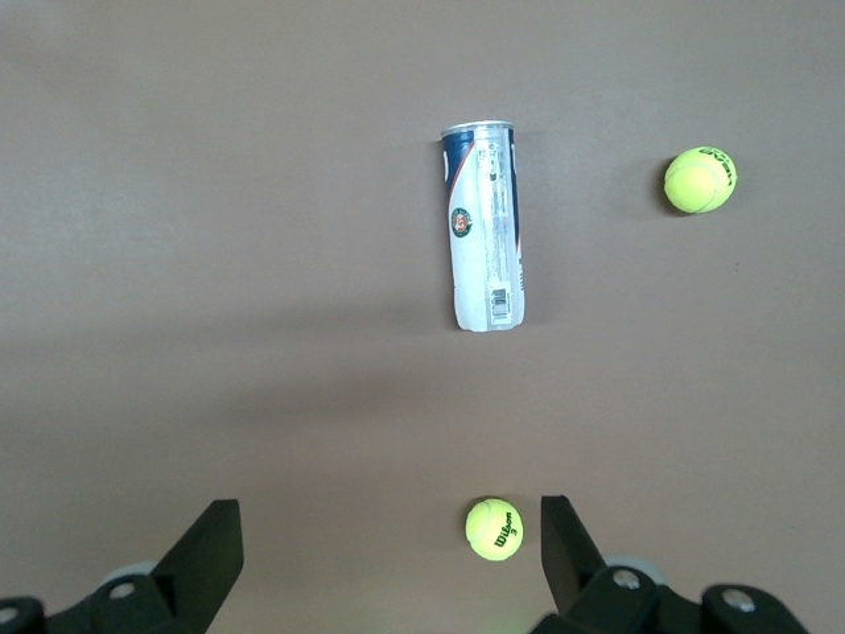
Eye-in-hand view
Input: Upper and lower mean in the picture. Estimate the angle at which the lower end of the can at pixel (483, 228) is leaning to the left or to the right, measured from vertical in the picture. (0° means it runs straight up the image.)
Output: Right by 3 degrees
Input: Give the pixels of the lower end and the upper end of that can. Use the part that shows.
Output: (488, 330) and (478, 121)
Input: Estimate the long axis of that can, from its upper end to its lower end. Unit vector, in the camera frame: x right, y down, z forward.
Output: (0.07, 0.98, 0.18)
